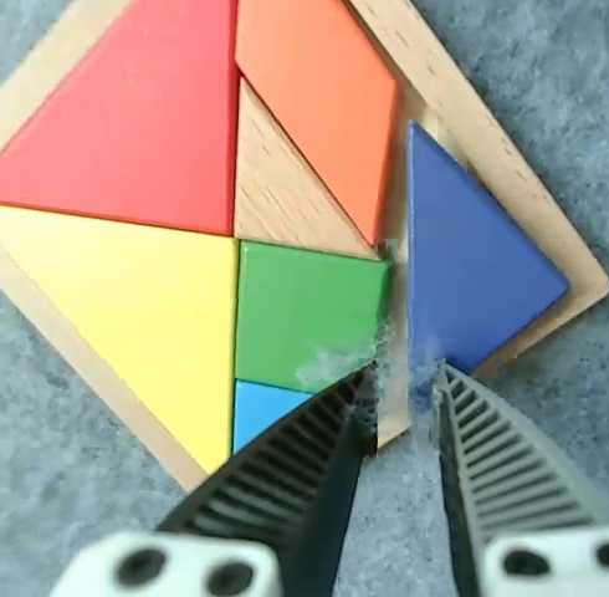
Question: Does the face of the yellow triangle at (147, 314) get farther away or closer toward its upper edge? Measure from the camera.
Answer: closer

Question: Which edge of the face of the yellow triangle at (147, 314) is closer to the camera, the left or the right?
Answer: the right edge

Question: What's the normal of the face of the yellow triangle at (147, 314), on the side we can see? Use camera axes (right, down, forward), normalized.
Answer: x=-0.28, y=0.24, z=-0.93

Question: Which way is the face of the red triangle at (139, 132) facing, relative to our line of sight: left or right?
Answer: left

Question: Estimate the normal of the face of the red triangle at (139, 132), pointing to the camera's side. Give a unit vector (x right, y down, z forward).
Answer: x=-0.29, y=0.23, z=-0.93

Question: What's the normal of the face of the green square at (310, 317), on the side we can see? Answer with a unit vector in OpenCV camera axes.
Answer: x=-0.27, y=0.23, z=-0.93

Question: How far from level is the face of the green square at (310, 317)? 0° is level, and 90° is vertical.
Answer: 1°

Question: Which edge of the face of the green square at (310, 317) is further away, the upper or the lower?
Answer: the lower edge

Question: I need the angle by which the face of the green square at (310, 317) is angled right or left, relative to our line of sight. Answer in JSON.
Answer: {"direction": "left", "degrees": 15}

